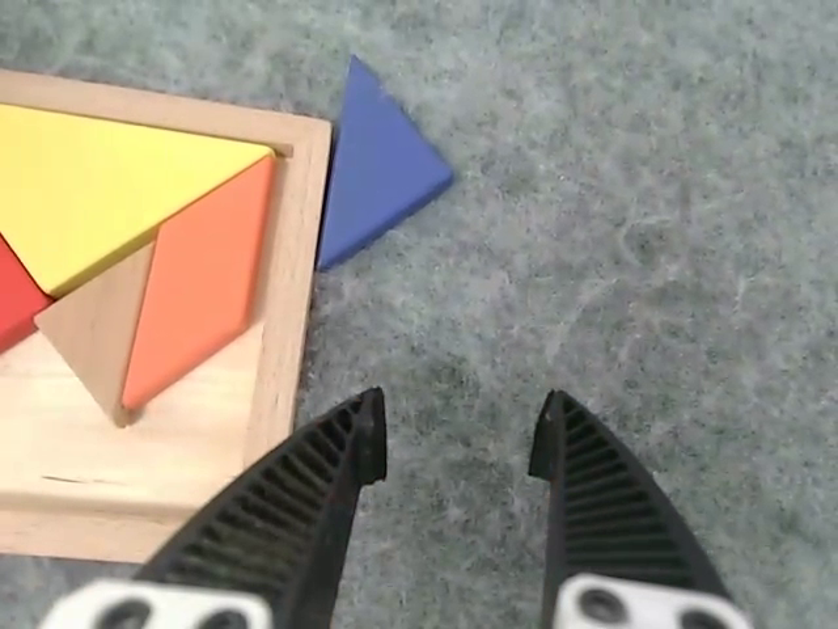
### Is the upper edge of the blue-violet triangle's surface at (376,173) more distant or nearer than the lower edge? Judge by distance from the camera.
More distant.

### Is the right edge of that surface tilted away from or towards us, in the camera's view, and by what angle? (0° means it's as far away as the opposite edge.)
2 degrees away.

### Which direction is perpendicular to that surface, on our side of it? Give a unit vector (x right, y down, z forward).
x=0.10, y=-0.21, z=-0.97

